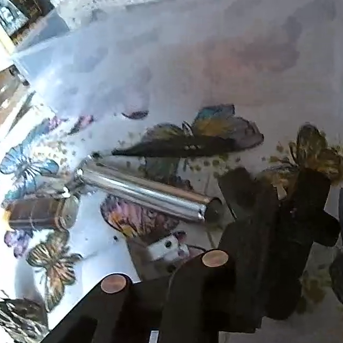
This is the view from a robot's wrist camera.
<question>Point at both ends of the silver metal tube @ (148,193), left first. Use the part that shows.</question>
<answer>(76,166) and (222,215)</answer>
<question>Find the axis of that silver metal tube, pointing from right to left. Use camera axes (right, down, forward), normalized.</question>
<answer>x=-0.71, y=-0.16, z=0.68</answer>
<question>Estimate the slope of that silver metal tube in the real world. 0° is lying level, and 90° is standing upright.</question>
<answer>2 degrees</answer>
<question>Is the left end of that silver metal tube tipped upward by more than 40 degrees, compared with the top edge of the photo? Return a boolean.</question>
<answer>false</answer>
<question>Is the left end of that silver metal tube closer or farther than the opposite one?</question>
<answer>farther</answer>
